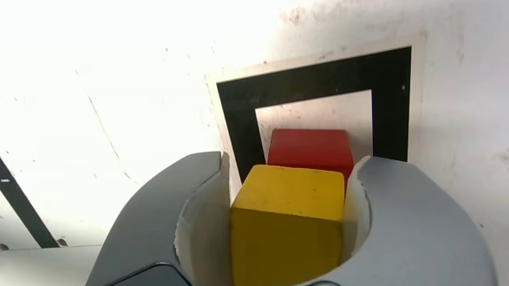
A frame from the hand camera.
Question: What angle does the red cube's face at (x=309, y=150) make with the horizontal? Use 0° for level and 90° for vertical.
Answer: 86 degrees

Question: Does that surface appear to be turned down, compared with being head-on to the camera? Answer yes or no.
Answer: no

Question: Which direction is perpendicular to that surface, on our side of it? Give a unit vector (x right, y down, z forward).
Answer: x=-0.04, y=-0.93, z=-0.37

